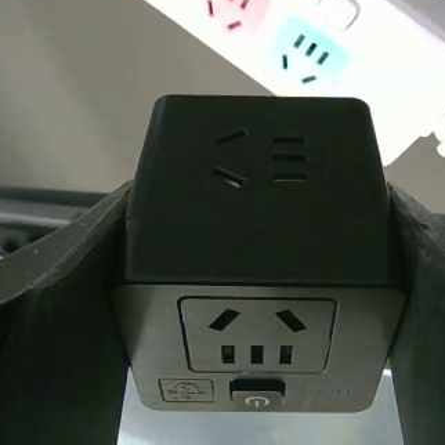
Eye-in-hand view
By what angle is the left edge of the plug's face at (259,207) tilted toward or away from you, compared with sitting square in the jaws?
1 degree toward

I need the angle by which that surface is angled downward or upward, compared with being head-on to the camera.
36 degrees up

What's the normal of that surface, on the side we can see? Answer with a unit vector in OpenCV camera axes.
x=-0.04, y=-0.56, z=-0.82

